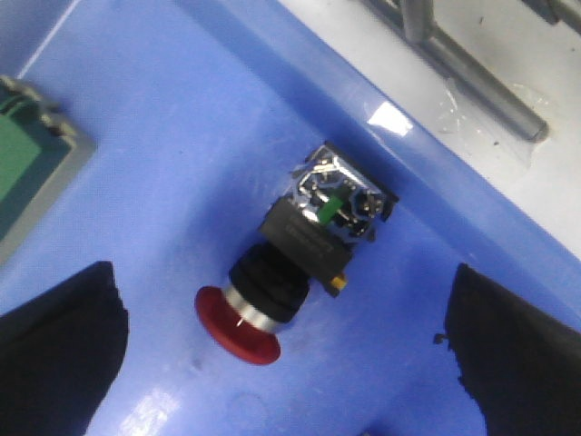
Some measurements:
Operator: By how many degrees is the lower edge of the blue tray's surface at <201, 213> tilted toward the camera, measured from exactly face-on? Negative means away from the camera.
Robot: -5
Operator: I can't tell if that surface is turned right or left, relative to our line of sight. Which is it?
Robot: left
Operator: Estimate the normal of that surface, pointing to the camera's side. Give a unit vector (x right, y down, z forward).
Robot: [-0.15, 0.10, -0.98]
